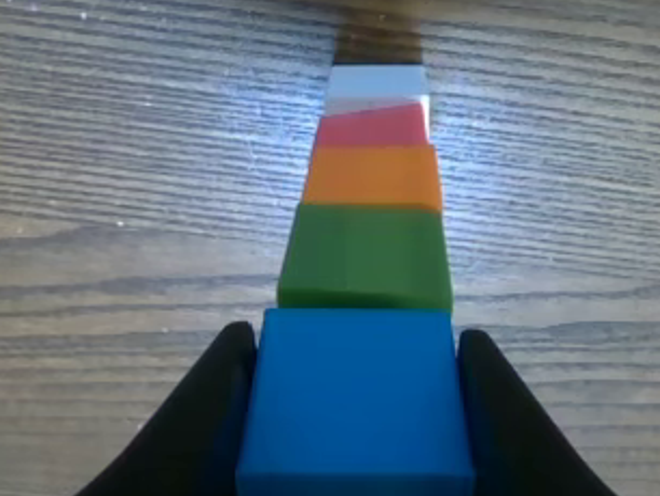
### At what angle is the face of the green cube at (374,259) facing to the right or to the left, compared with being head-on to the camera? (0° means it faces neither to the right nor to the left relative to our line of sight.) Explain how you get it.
Normal (right, down, forward): x=-0.05, y=-0.82, z=-0.57
Result: 1° left

